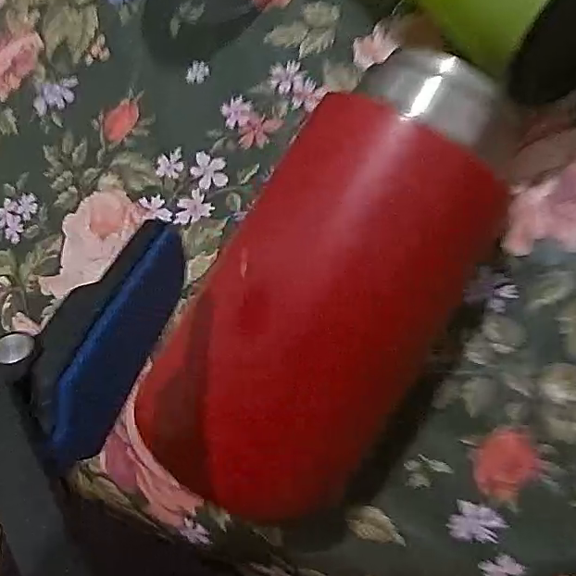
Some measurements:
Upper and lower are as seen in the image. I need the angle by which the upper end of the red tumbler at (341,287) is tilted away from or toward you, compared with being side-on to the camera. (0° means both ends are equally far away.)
2 degrees toward

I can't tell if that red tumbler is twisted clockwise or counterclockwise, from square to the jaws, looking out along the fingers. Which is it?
CW

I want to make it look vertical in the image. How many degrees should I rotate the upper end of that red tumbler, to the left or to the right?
Turn it 29 degrees left

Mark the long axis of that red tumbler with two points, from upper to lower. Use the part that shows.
(463,61) and (215,504)

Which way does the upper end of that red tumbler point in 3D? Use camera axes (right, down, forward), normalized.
[0.49, -0.87, -0.08]

